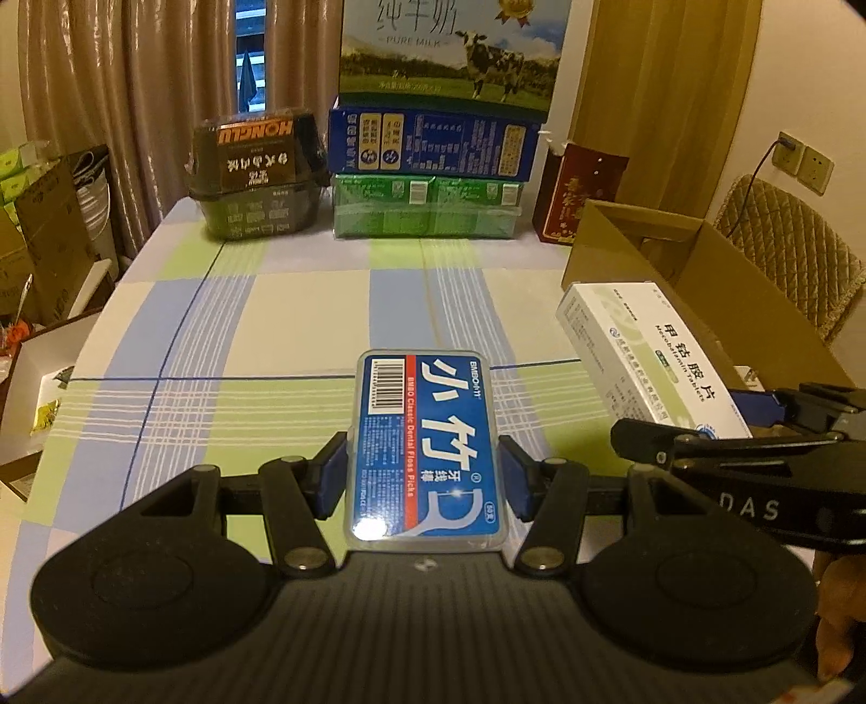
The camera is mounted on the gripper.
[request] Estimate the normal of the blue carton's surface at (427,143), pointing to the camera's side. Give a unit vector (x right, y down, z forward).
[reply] (0.15, 0.70, -0.70)
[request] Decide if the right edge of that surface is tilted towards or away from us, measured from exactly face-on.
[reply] Away.
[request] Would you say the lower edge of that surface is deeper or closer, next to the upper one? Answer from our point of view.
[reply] Deeper.
